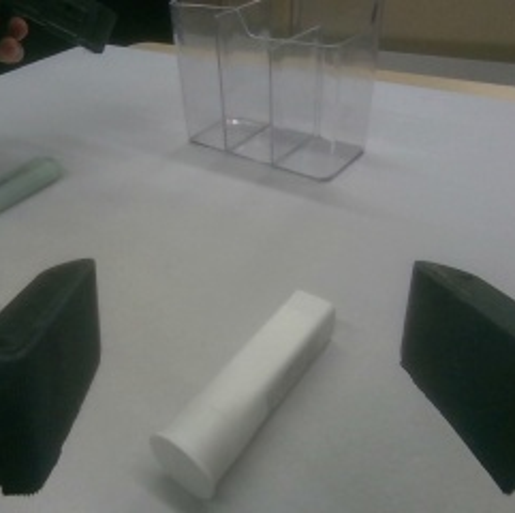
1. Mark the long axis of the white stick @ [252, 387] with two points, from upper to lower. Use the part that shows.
[327, 301] and [171, 479]
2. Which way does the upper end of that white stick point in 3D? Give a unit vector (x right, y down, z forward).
x=0.56, y=-0.48, z=0.67
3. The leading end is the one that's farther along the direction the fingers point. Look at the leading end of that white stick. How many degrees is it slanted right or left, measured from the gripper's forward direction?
41° right.
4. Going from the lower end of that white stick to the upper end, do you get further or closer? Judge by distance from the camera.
Further.
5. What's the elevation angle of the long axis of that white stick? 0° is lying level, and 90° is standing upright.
4°.
